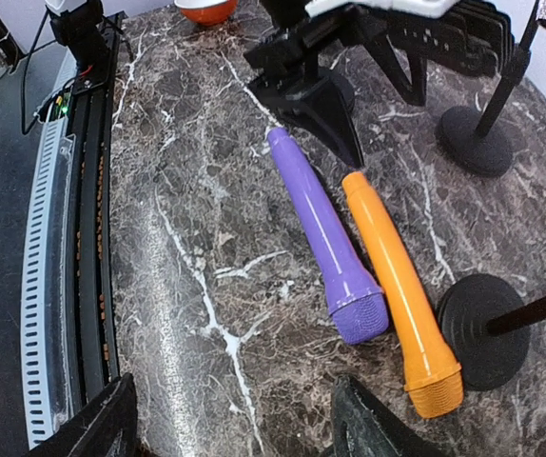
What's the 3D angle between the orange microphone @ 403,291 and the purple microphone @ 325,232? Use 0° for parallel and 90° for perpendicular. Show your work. Ends: lower 443,414; upper 351,174
Axis, upper to lower (right, down, forward): [0.23, 0.82, -0.52]
Other ends: upper 274,128; lower 370,339
Other axis, lower to upper: [-0.30, -0.81, 0.50]
Result: 4 degrees.
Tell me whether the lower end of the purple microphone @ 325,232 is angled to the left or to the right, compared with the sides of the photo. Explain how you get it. Ends: lower 370,339; upper 274,128
Result: To the right.
